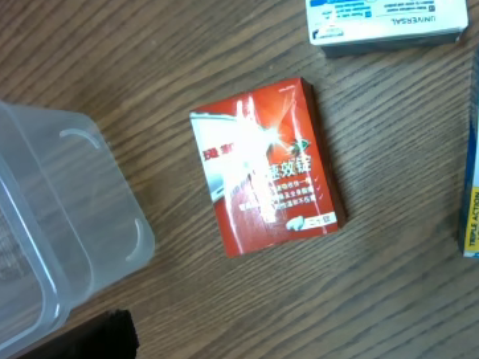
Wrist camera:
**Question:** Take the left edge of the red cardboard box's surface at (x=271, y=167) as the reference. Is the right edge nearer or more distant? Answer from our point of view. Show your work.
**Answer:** Normal (right, down, forward): [-0.39, 0.09, -0.92]
Result: Nearer

